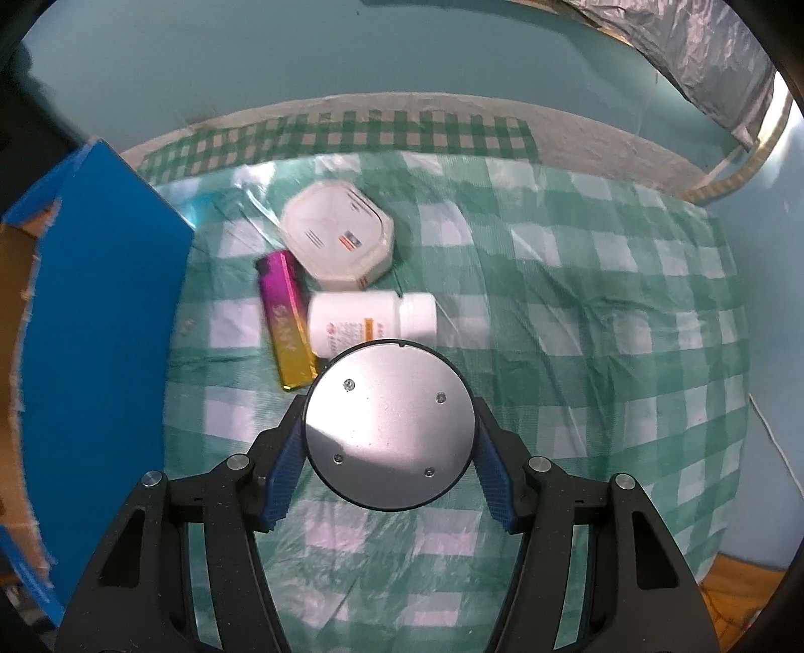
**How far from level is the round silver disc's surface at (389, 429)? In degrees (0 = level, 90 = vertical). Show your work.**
Normal (right, down, forward): [0.03, -0.21, -0.98]
Up: [-0.01, -0.23, -0.97]
Result: 2 degrees

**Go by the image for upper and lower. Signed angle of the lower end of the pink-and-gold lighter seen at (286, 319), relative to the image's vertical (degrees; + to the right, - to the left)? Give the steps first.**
Ends: lower (303, 386); upper (272, 252)
Result: 13

